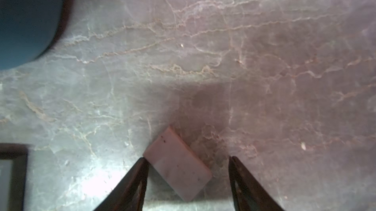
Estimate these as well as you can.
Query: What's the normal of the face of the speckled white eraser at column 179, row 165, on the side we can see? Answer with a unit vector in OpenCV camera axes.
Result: (0.02, 0.09, -1.00)
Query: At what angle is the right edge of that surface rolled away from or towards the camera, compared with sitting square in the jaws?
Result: away from the camera by 1°
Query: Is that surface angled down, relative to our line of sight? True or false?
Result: true
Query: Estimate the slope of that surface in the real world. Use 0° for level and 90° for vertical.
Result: 2°
